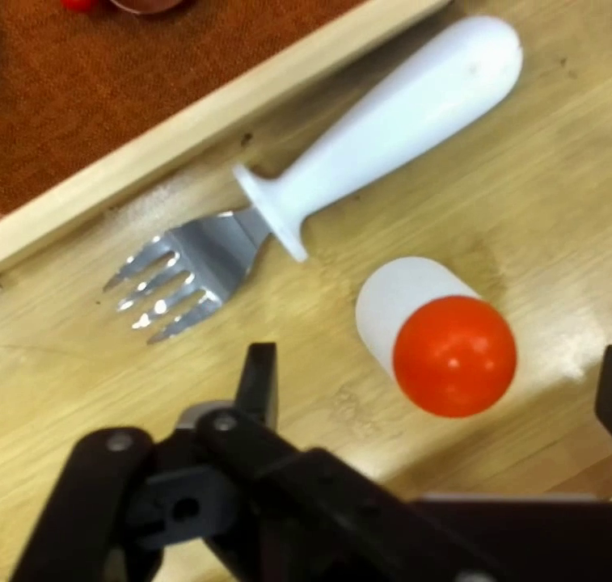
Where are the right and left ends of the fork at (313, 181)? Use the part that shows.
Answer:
(516, 33) and (125, 319)
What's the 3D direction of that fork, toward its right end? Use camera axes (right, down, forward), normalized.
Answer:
[0.80, -0.55, -0.22]
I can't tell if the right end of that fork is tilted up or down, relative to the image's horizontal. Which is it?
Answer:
Up
